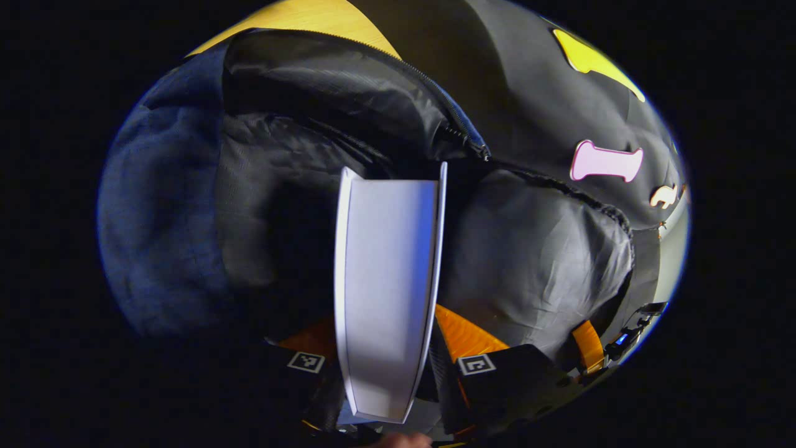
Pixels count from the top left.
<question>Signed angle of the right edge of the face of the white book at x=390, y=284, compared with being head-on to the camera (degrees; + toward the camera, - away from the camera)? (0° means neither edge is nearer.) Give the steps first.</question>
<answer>Normal (right, down, forward): x=-0.03, y=-0.09, z=-1.00
Result: 4</answer>
